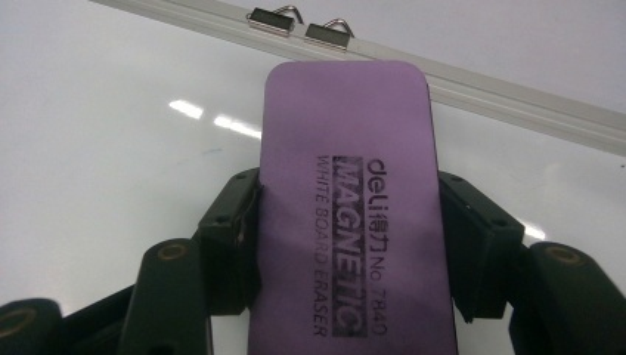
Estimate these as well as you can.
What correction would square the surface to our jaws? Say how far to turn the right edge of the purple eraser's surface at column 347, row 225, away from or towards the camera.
turn it 3 degrees away from the camera
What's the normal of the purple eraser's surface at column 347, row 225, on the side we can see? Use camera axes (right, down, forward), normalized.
[-0.05, -0.26, -0.96]
